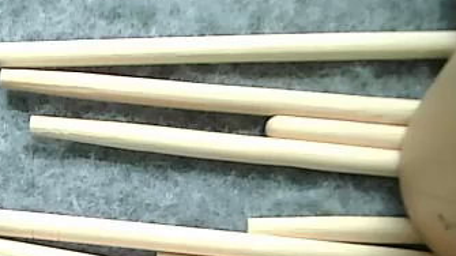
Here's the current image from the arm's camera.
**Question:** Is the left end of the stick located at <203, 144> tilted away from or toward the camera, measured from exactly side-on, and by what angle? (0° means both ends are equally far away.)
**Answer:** Toward the camera by 3 degrees

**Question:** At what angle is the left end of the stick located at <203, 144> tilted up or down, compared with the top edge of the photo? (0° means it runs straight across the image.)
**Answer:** Up by 7 degrees

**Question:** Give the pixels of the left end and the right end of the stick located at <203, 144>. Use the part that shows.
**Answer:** <29, 124> and <397, 166>

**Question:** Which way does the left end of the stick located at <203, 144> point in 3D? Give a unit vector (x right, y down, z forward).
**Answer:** x=-0.99, y=-0.14, z=-0.09

